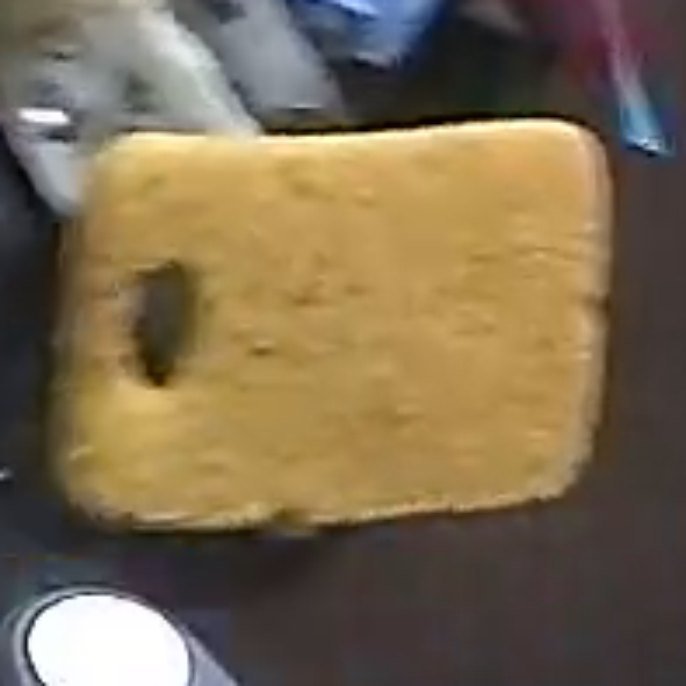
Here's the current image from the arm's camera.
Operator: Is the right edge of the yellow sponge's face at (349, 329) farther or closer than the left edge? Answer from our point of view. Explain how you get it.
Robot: Normal (right, down, forward): (0.40, 0.03, -0.92)
Result: farther
